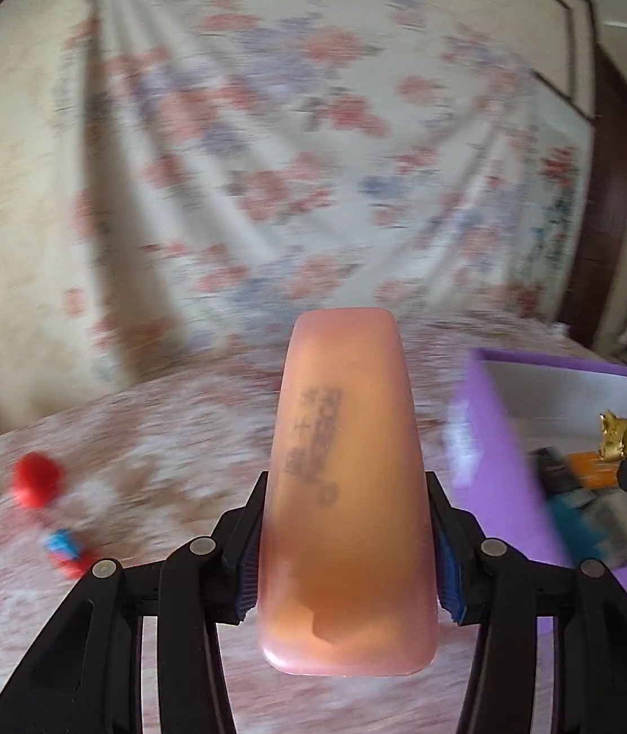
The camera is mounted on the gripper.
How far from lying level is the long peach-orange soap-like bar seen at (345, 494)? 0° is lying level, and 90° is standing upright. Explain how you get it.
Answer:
Ends: upper (347, 308); lower (344, 678)
Axis, lower to upper (right, down, forward): x=0.07, y=-0.73, z=0.68
Up: x=0.00, y=-0.84, z=-0.54
Result: 14°
